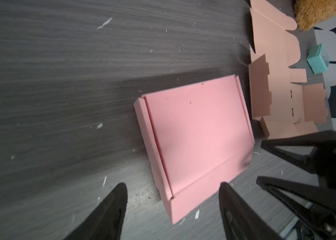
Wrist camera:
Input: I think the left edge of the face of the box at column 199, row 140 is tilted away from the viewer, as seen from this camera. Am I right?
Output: no
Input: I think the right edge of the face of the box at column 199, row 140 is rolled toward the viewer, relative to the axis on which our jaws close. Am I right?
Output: no
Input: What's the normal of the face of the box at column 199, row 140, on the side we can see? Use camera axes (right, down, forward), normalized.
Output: x=0.42, y=-0.07, z=-0.90
